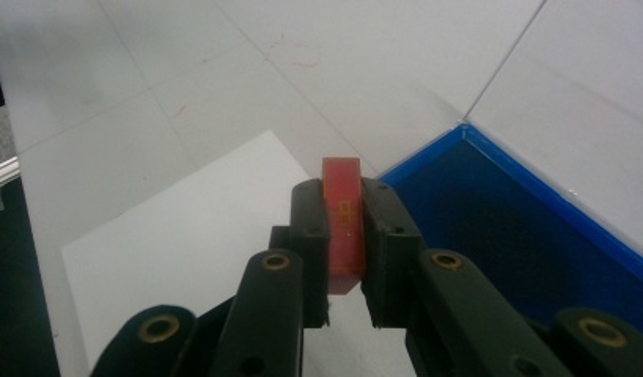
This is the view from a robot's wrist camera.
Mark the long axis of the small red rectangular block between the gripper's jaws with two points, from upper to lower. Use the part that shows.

(338, 157) and (350, 292)

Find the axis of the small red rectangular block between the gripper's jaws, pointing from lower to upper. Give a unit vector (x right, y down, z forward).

[-0.05, -0.89, 0.46]

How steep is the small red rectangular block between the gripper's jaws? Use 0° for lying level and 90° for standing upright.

3°

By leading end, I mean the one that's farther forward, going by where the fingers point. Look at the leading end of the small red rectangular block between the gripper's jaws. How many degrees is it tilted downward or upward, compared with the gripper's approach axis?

45° upward

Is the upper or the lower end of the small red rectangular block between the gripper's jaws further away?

the upper end

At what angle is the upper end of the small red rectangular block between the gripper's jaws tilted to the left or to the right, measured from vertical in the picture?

5° to the left

